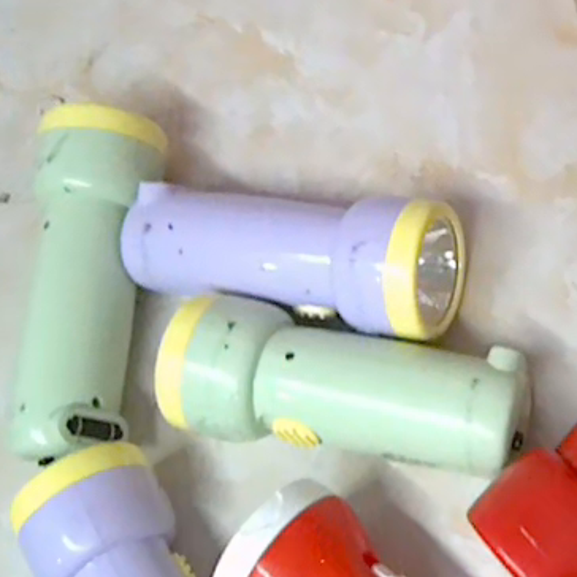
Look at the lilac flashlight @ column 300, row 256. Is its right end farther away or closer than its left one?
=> Closer
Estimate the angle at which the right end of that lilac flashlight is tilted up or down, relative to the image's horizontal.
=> Down by 8°
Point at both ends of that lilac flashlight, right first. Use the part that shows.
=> column 465, row 278 and column 122, row 232
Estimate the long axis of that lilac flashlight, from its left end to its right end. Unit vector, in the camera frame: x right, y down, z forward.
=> x=0.82, y=0.11, z=-0.56
